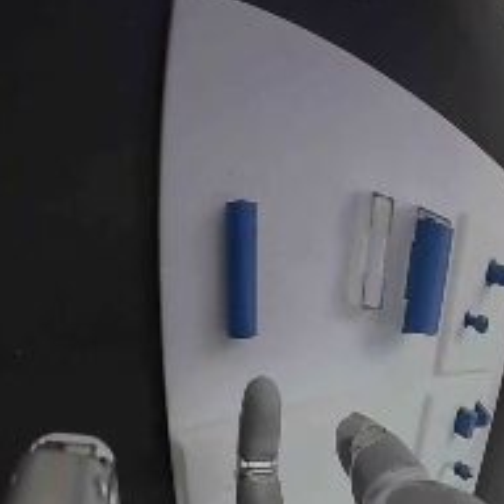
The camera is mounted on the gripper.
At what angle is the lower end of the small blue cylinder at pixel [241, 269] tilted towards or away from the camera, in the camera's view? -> 6° away
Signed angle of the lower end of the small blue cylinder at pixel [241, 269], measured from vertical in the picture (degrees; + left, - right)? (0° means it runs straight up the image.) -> 0
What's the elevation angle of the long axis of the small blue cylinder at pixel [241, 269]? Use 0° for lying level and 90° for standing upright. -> 2°
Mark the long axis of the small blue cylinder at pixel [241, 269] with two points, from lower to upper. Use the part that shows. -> [242, 337] and [241, 200]
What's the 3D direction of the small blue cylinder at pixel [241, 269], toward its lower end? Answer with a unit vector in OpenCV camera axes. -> (0.00, 1.00, 0.06)
